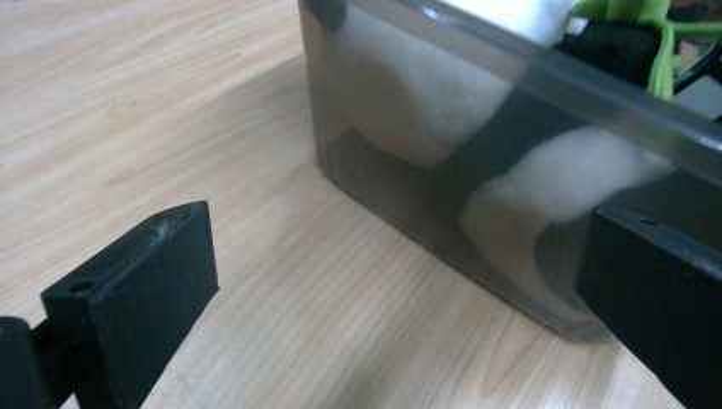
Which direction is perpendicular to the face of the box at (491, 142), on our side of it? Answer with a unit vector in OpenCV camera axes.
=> [-0.62, 0.61, -0.50]
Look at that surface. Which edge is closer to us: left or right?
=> Right.
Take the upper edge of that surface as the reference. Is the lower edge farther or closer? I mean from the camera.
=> Farther.
